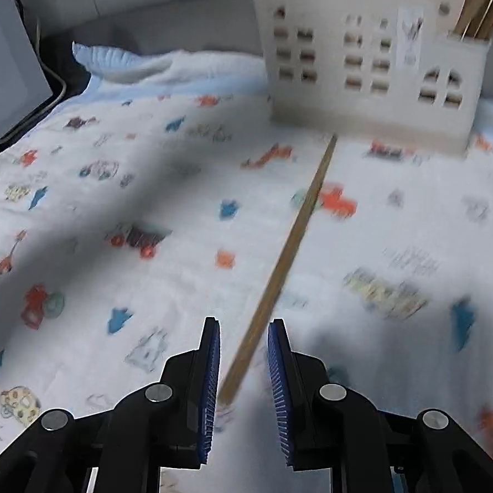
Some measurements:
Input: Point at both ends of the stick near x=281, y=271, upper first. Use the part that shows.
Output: x=335, y=135 and x=220, y=404
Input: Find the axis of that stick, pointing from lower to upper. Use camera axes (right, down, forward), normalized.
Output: (0.39, -0.74, 0.55)
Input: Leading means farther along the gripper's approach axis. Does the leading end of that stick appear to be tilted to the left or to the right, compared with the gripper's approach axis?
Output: right
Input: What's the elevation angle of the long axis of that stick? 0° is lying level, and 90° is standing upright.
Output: 0 degrees
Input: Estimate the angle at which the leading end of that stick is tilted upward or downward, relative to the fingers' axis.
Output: up by 39 degrees
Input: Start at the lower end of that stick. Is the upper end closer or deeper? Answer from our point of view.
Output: deeper
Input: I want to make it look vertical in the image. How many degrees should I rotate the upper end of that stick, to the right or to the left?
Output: turn it left by 23 degrees
